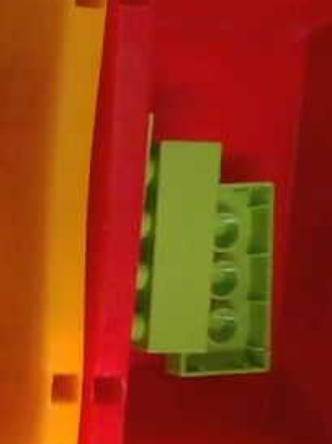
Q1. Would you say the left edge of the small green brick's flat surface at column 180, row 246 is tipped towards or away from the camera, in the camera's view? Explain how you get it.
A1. Normal (right, down, forward): x=0.52, y=-0.04, z=-0.85
Result: towards

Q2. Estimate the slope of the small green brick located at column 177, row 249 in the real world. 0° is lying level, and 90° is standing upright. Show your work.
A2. Ends: upper column 186, row 140; lower column 168, row 353
Axis, lower to upper (right, down, forward): x=0.04, y=-1.00, z=0.07
Up: x=0.52, y=-0.05, z=-0.85
Result: 1 degree

